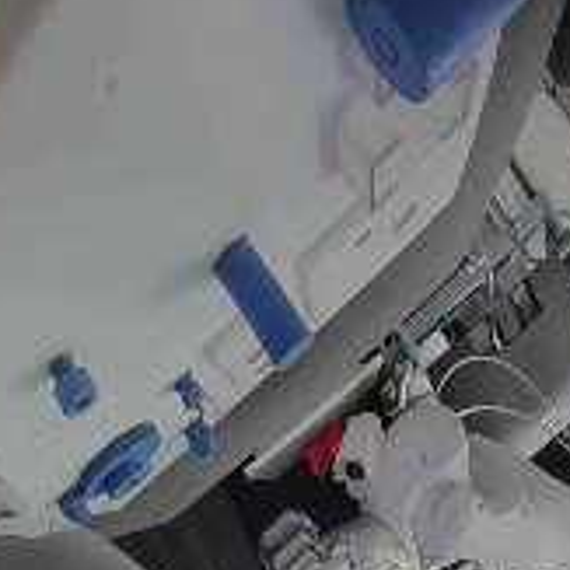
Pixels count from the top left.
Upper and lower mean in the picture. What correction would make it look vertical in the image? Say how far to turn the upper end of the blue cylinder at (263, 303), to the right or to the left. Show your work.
Ends: upper (226, 249); lower (298, 358)
Result: Turn it 33 degrees to the right

